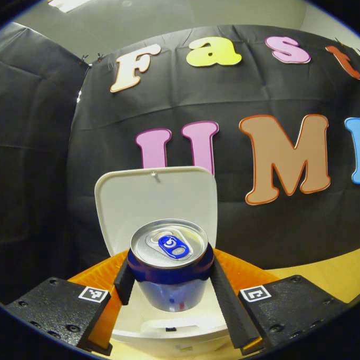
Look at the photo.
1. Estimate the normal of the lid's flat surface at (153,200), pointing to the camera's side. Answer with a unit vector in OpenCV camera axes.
[0.16, 0.20, -0.97]
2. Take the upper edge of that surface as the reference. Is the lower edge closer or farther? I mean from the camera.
farther
